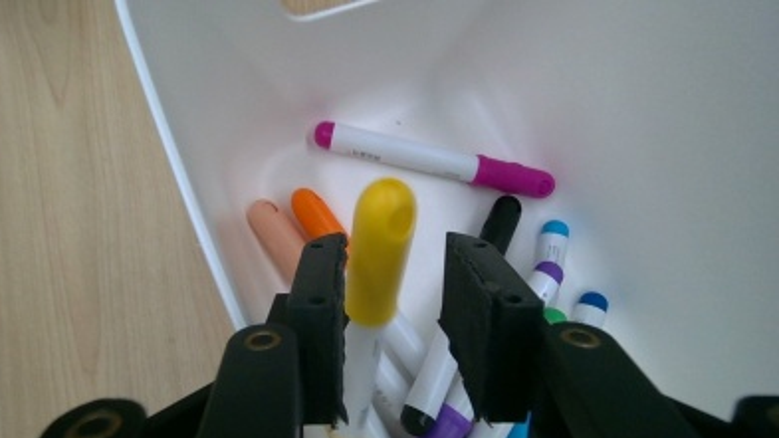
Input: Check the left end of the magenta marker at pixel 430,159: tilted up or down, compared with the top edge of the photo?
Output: Up
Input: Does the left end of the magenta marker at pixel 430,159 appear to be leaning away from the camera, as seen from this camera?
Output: No
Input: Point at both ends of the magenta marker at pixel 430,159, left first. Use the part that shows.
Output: 314,134 and 554,187
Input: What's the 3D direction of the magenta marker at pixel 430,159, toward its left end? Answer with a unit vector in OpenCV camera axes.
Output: (-0.97, -0.20, -0.14)
